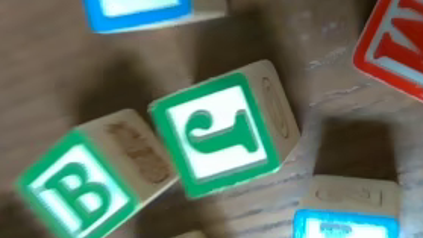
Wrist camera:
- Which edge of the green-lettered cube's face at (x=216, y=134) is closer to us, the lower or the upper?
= Upper
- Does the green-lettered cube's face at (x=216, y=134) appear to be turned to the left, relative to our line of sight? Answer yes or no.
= Yes
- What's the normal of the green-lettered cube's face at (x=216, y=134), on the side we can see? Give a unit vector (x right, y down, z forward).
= (-0.35, 0.21, -0.91)
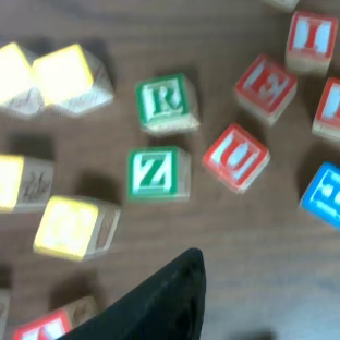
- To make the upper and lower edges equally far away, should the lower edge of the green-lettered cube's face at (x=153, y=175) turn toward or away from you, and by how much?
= Turn it 5 degrees away from me
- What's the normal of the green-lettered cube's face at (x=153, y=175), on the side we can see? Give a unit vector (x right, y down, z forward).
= (-0.32, -0.09, -0.94)
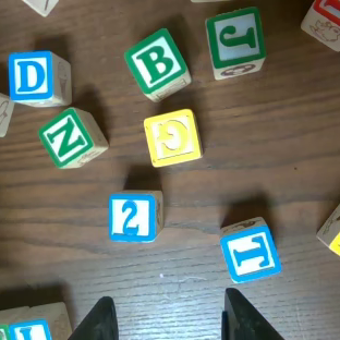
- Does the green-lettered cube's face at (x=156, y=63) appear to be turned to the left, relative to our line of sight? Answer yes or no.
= Yes
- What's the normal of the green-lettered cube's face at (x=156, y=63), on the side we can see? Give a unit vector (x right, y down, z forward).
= (-0.14, 0.03, -0.99)
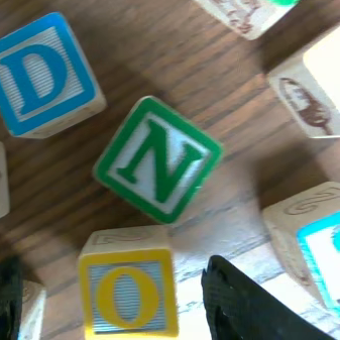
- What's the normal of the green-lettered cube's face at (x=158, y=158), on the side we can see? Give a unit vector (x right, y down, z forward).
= (0.11, 0.06, -0.99)
